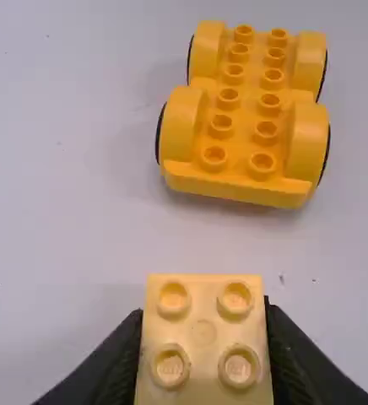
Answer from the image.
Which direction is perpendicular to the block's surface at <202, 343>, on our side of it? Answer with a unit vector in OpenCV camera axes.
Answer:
[-0.05, -0.51, -0.86]
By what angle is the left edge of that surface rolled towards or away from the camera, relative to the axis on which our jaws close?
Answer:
towards by 1°
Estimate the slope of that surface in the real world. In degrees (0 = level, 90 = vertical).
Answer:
3°
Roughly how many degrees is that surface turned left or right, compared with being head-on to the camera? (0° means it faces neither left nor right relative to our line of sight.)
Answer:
0°
